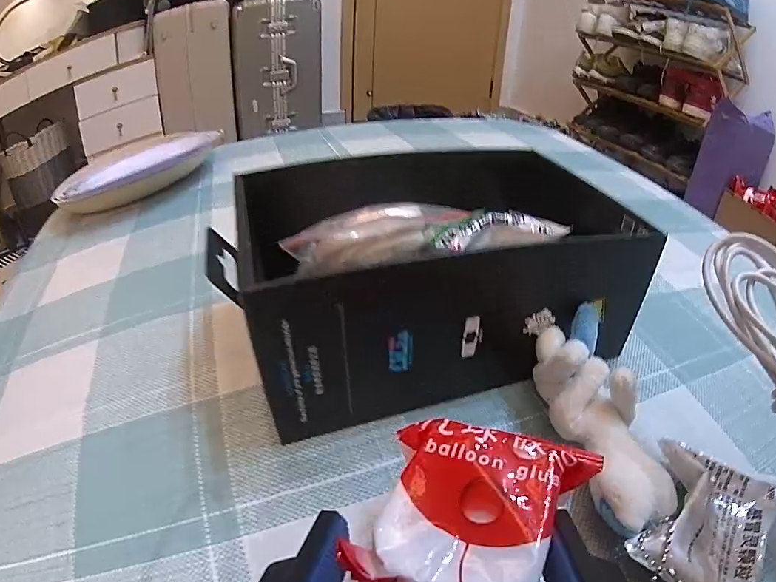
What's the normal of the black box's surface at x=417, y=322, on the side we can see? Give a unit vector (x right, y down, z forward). x=0.31, y=0.52, z=-0.79
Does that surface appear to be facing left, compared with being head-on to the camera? No.
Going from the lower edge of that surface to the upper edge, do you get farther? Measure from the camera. No.
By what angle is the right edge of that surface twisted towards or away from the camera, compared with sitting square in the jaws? Away by 24°.
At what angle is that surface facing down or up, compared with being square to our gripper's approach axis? Down by 34°.
